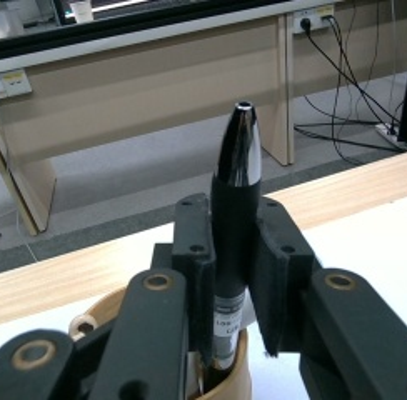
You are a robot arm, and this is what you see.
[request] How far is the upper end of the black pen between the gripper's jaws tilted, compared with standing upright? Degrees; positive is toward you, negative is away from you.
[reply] -10
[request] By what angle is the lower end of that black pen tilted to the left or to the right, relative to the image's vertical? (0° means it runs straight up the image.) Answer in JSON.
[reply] {"direction": "left", "degrees": 5}
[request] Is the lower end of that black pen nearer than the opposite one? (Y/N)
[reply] N
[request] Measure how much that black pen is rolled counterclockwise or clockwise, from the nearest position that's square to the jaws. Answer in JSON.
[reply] {"direction": "CW", "degrees": 2}
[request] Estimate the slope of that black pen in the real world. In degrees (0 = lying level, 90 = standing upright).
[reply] 75 degrees.
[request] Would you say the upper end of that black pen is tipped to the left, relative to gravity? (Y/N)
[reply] N
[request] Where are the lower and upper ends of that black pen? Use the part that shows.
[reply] (x=223, y=371) and (x=245, y=102)
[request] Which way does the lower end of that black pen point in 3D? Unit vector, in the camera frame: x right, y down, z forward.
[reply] x=-0.04, y=0.93, z=0.38
